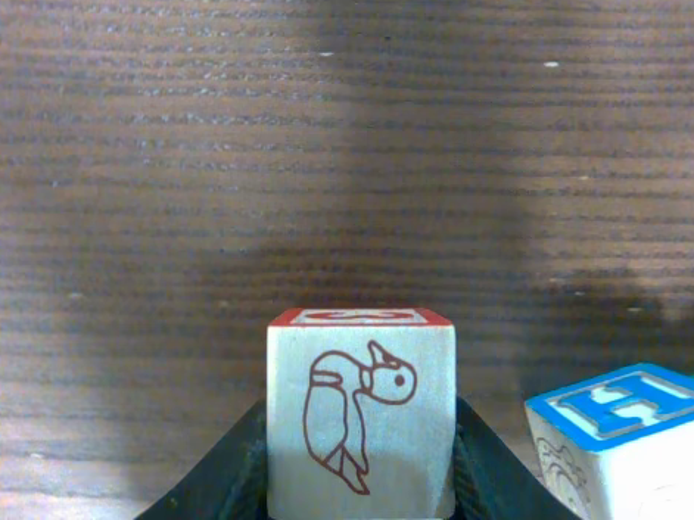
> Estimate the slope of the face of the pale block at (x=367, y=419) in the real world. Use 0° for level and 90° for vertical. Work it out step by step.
Normal (right, down, forward): (0.04, -0.01, -1.00)
Up: (0.04, 0.00, -1.00)
Result: 1 deg
